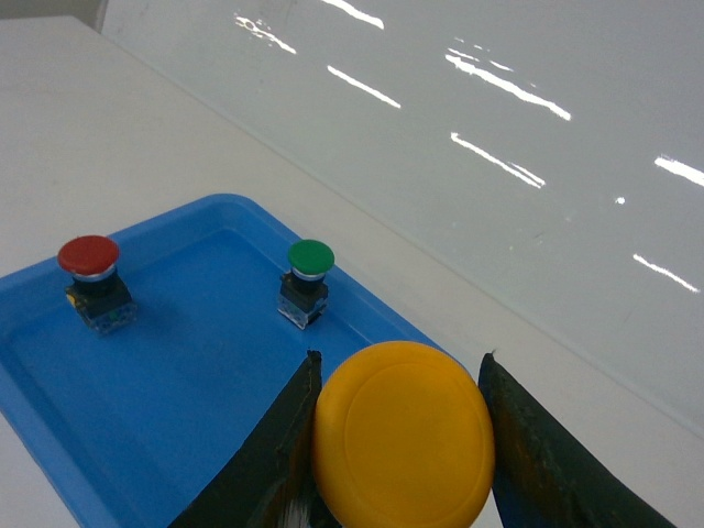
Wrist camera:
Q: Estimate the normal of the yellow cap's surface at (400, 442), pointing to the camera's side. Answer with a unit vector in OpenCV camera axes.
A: x=0.17, y=-0.49, z=-0.86
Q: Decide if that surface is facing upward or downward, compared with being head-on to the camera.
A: upward
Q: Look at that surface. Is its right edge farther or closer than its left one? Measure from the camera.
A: farther
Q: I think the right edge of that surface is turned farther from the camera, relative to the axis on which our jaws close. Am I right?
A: yes
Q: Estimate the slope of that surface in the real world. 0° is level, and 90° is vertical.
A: 18 degrees
